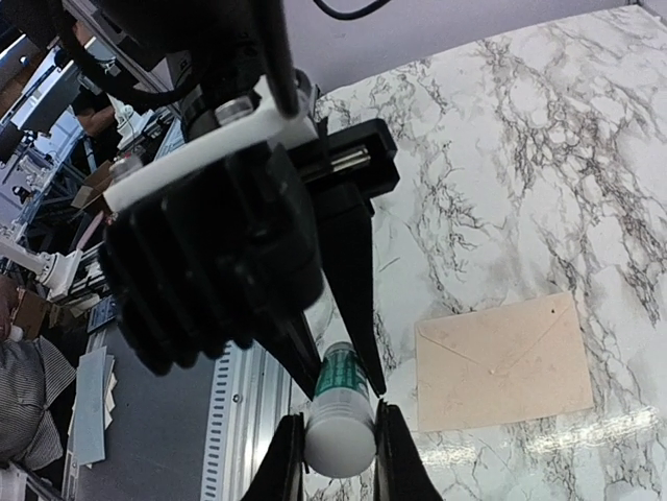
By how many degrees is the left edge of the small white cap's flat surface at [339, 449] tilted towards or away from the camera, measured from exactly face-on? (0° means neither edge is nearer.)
towards by 3 degrees
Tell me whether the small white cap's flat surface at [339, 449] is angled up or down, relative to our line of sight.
down
